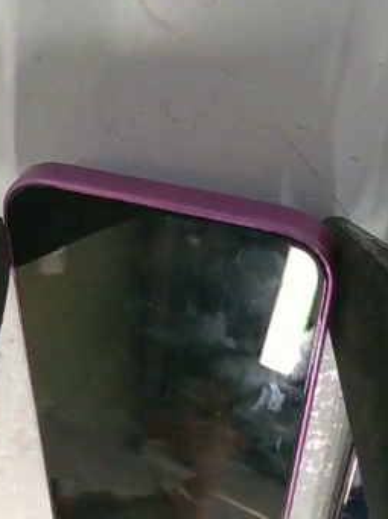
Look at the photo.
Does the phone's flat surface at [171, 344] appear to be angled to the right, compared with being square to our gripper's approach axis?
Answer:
No.
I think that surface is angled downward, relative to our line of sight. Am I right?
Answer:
Yes.
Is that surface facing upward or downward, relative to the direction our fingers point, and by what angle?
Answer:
Up by 24 deg.
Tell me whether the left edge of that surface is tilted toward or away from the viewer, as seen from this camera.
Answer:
Away.
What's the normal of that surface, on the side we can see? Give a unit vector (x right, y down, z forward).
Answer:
x=-0.23, y=0.56, z=-0.79
